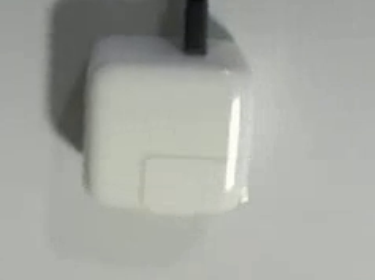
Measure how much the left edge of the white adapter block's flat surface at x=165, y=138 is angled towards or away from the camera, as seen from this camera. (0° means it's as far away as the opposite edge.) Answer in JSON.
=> {"direction": "away", "degrees": 5}
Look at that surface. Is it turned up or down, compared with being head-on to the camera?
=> down
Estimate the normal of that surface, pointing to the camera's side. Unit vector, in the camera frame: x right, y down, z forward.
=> (-0.06, 0.36, -0.93)
